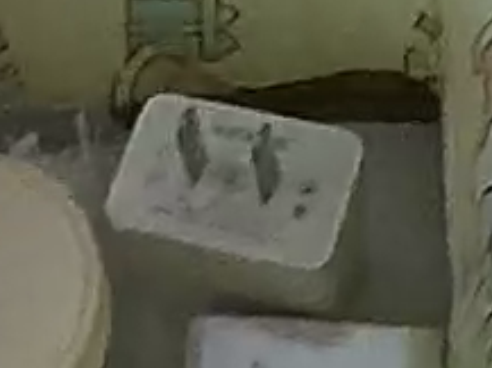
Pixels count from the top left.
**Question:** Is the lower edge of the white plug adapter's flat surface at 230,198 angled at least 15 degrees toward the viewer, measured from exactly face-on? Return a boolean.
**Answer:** True

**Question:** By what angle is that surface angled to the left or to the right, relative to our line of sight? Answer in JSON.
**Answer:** {"direction": "left", "degrees": 8}

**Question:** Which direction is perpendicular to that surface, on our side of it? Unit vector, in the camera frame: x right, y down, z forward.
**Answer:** (-0.12, -0.45, -0.88)

